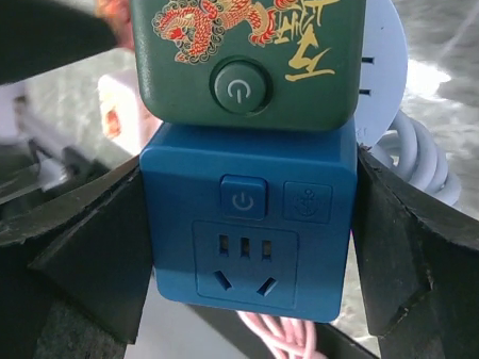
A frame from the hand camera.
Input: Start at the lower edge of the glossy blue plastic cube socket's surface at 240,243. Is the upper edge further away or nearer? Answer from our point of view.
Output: nearer
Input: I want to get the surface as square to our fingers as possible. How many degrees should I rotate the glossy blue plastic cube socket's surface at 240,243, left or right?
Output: turn it right by 10°
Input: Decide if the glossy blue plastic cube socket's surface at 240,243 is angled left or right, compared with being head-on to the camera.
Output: left
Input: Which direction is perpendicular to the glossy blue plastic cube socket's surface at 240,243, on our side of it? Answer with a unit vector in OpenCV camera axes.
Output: [-0.23, 0.53, -0.81]
